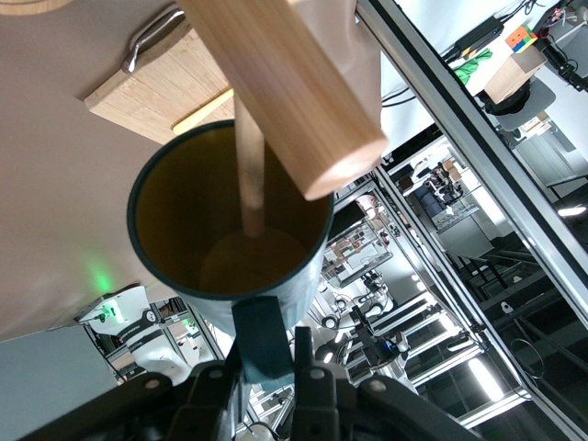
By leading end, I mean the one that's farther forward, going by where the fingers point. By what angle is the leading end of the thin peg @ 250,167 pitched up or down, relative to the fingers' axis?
34° down
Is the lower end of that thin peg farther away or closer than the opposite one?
Farther away
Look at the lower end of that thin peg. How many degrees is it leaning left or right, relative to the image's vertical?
5° right
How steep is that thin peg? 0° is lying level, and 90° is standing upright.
13°
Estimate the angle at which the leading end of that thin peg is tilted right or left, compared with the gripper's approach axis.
5° left
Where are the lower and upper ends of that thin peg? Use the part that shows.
256,237 and 244,93
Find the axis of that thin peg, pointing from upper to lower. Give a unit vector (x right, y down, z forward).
(-0.05, 0.50, 0.87)
